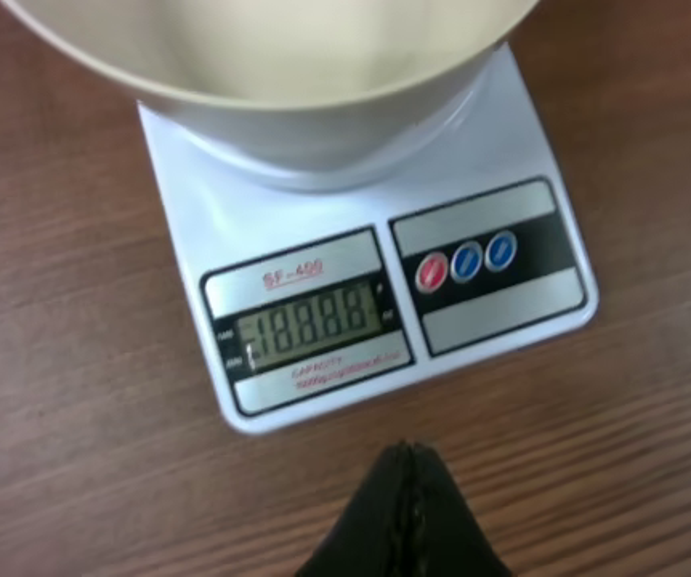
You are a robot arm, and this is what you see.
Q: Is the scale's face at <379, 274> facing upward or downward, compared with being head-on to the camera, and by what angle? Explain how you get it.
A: Normal (right, down, forward): (-0.02, -0.10, -0.99)
Result: 7 deg up
